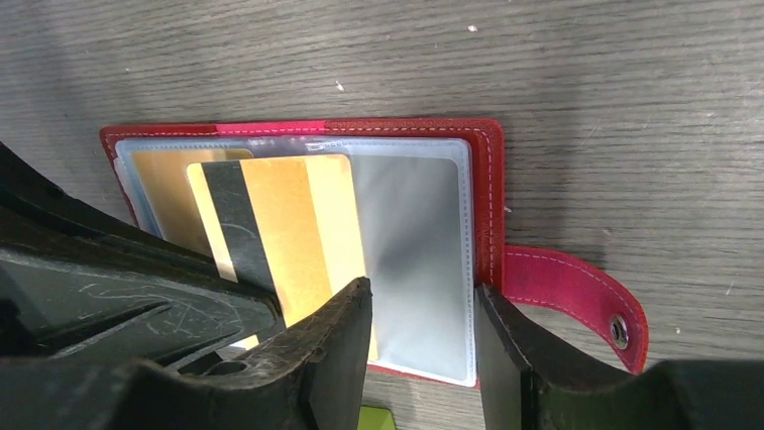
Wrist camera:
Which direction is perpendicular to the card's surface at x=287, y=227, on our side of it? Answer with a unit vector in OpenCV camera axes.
(-0.25, 0.38, -0.89)

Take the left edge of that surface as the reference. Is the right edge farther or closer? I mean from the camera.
Closer

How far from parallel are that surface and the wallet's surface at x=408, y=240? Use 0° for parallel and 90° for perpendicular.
11°

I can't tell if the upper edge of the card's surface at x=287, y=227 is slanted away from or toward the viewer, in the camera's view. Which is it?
Toward the viewer

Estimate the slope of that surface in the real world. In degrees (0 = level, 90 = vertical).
9°

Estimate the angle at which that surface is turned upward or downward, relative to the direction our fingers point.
24° upward

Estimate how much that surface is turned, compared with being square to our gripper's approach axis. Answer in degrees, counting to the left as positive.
9

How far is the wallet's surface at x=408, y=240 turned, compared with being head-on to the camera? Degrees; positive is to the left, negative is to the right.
25

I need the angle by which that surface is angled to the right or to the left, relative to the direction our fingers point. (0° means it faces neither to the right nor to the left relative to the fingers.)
21° to the left

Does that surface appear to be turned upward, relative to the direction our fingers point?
Yes

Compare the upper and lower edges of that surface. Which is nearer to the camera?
The upper edge

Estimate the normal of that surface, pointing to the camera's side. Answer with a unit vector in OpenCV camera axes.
(-0.43, 0.37, -0.82)

